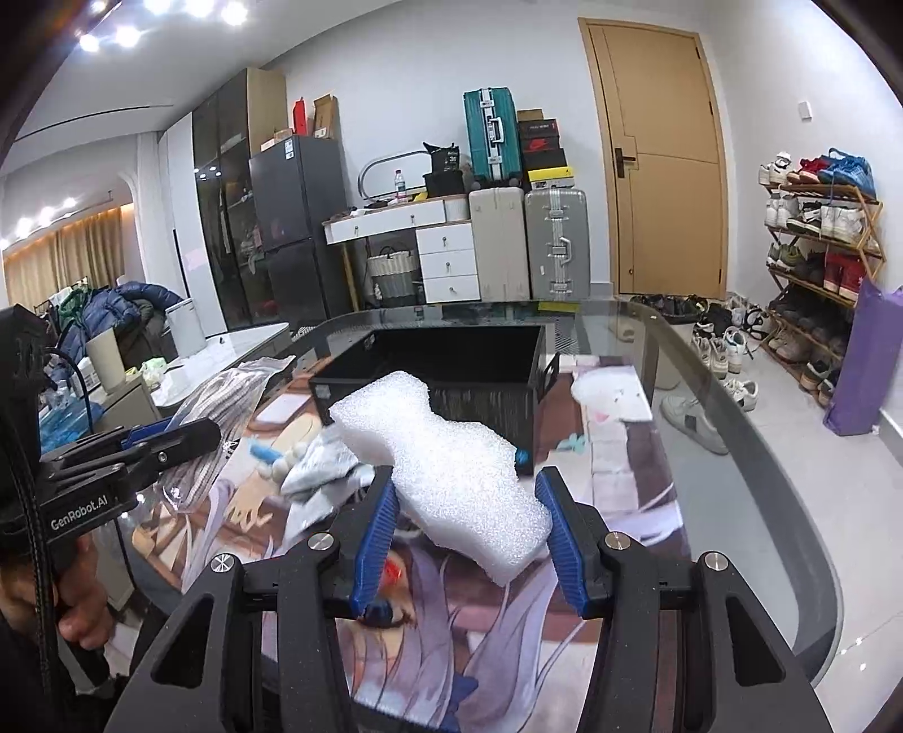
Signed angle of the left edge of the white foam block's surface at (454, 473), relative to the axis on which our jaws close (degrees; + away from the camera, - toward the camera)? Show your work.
Normal (right, down, forward): x=-0.10, y=-0.77, z=-0.63
Line between the fingertips: x=1.00, y=0.00, z=-0.05
Result: 4

